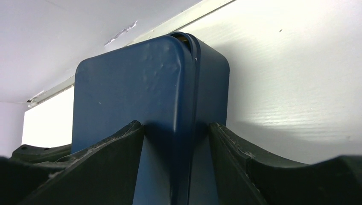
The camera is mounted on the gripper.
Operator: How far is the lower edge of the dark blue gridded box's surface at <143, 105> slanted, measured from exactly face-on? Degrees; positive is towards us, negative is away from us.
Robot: 7
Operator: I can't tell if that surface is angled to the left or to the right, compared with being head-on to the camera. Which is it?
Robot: Left.
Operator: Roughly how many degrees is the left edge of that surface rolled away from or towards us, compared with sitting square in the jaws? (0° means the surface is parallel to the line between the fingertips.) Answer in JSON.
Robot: {"direction": "away", "degrees": 39}
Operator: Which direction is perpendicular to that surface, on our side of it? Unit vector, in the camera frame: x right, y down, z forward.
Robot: [-0.62, -0.09, -0.78]
